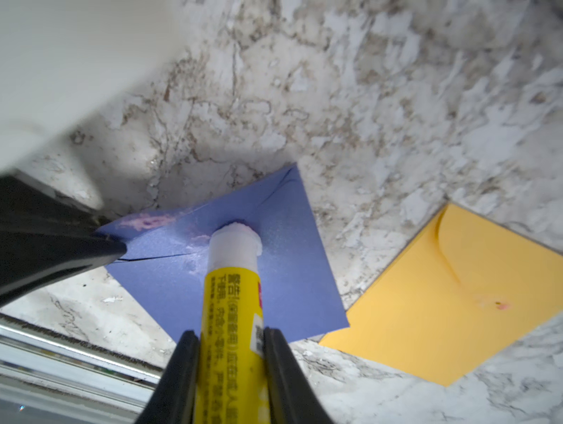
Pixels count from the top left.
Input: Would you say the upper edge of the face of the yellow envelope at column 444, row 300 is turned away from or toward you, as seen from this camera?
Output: Toward me
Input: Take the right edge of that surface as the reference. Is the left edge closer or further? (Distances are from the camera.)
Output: Closer
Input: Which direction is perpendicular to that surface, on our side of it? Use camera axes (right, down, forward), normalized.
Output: [0.17, 0.51, -0.85]
